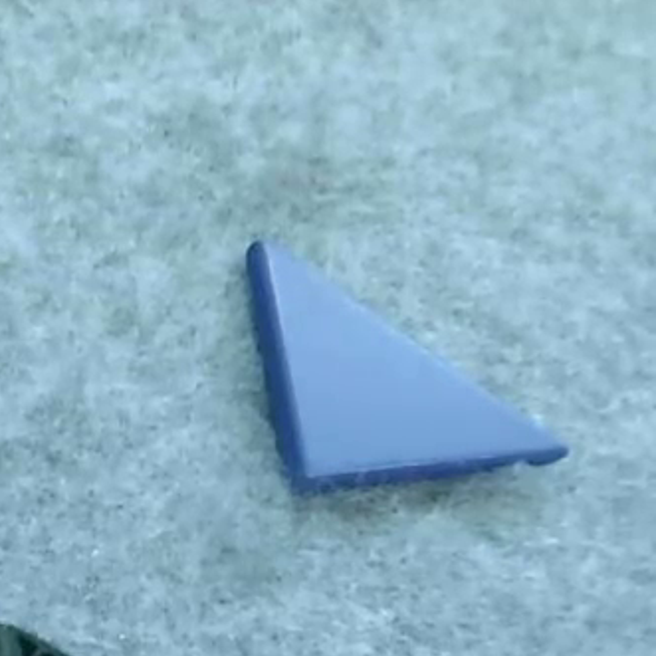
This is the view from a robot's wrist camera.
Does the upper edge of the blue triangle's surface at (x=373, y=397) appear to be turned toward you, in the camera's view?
no
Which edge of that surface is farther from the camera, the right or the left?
the right edge
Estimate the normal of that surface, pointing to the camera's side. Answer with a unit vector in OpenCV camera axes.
[0.30, -0.43, -0.85]
